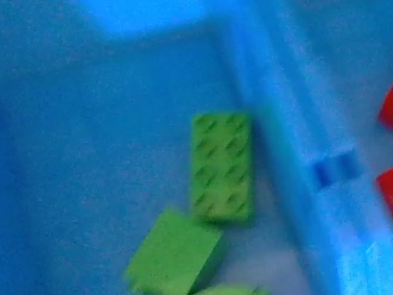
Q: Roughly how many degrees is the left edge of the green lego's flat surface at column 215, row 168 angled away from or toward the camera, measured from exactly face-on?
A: 11° away
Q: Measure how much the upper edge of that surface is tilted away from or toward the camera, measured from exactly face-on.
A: 22° away
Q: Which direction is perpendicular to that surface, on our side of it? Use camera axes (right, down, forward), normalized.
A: (-0.20, -0.41, -0.89)
